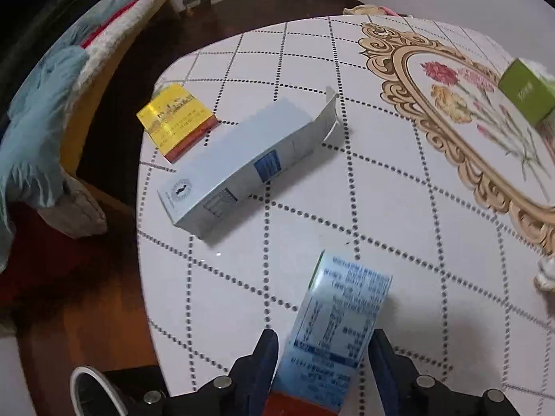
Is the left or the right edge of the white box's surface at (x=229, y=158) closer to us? Right
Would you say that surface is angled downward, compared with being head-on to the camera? No
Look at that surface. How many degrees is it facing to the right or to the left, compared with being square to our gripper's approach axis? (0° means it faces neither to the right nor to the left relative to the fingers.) 1° left
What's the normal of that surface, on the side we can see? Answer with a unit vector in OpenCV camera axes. [-0.18, -0.35, -0.92]
